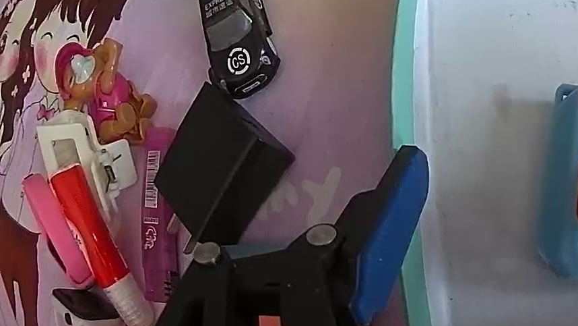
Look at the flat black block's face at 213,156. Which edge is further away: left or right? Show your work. Normal (right, down, forward): (-0.50, -0.13, -0.86)
Result: left
